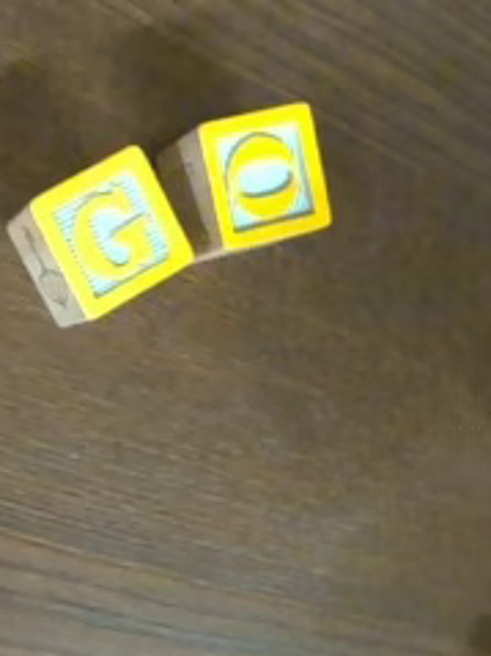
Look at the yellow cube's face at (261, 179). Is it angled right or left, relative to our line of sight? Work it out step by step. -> Normal (right, down, forward): (0.43, -0.05, -0.90)
Result: Right
